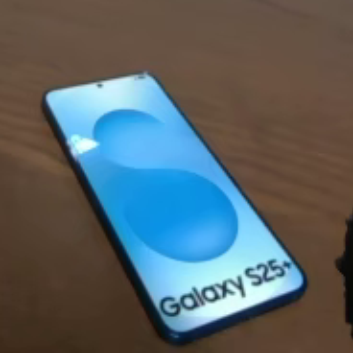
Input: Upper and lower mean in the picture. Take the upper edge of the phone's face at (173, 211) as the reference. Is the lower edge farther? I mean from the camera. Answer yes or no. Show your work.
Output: Normal (right, down, forward): (0.20, -0.67, -0.71)
Result: No
